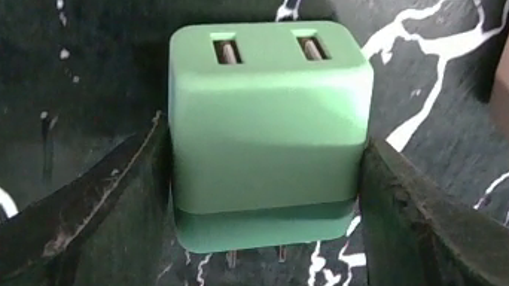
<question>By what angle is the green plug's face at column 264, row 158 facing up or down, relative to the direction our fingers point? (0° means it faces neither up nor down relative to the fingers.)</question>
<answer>up by 30°</answer>
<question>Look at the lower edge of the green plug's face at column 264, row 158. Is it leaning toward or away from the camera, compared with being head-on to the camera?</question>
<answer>away</answer>
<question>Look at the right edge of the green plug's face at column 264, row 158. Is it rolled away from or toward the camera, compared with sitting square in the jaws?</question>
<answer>away</answer>
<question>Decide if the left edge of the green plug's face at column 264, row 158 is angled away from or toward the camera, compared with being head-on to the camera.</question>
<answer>toward</answer>
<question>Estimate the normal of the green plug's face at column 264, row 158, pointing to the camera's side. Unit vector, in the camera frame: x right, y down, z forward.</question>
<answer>x=0.16, y=0.45, z=-0.88</answer>
